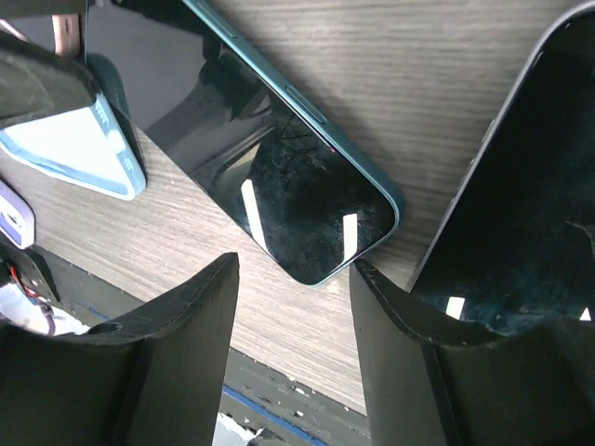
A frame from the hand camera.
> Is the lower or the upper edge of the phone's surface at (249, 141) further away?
Lower
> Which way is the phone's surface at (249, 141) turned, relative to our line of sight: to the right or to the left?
Left
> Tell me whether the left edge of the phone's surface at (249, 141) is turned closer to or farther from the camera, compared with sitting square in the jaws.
Farther
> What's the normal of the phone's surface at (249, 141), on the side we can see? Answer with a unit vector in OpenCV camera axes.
(-0.51, 0.49, -0.71)
